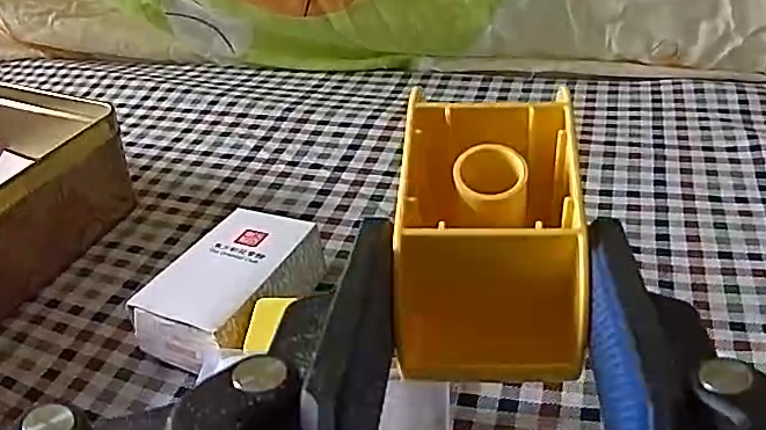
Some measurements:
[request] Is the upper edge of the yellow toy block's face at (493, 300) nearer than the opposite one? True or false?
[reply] true
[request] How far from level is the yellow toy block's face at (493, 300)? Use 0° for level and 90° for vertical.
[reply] 79°
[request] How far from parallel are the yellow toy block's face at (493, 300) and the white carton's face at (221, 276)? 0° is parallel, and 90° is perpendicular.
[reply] 80°
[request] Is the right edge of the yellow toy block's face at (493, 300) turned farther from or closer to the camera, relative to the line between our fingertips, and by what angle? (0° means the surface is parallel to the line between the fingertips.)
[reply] 3° farther
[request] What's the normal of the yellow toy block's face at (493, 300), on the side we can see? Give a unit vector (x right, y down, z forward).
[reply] (-0.08, 0.38, -0.92)
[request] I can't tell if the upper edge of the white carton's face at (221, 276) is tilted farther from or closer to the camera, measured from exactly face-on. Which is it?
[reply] farther
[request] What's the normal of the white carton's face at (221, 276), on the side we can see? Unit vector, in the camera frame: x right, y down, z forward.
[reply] (-0.05, -0.85, -0.53)
